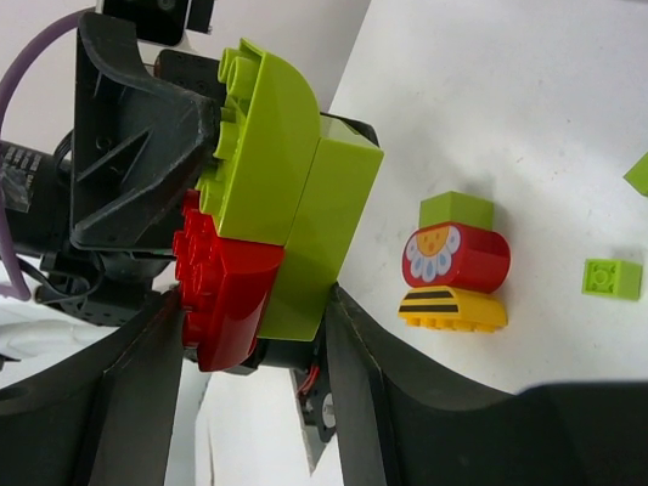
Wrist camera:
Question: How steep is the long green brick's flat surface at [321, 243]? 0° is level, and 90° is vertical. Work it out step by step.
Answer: Normal (right, down, forward): (0.29, 0.43, -0.85)
Up: (-0.91, -0.19, -0.37)
Result: 89 degrees

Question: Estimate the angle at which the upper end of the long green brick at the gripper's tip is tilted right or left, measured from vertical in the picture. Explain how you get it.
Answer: Ends: upper [357, 125]; lower [285, 345]
Result: right by 18 degrees

